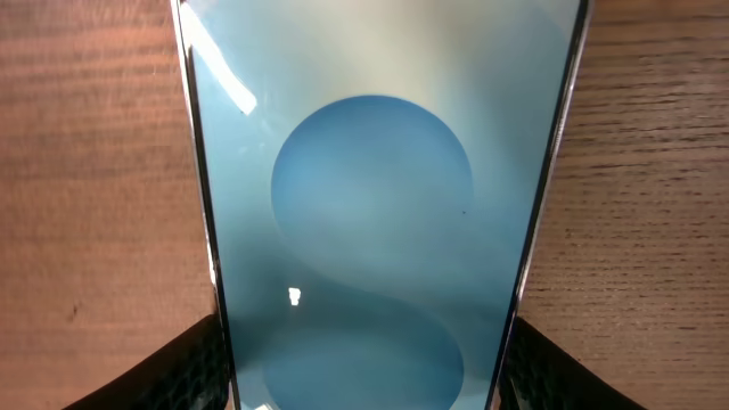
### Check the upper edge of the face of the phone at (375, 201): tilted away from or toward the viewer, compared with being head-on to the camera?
Toward

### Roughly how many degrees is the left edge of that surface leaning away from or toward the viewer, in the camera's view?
Toward by 1°

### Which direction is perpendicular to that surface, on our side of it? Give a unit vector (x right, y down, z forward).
[0.00, 0.32, -0.95]

